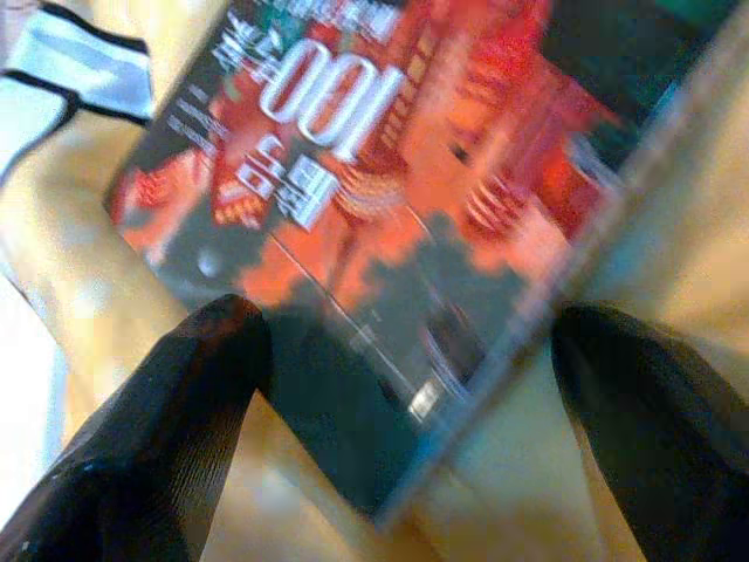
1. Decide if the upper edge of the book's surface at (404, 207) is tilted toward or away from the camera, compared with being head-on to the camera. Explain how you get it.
Normal (right, down, forward): (-0.43, -0.15, -0.89)
Result: away
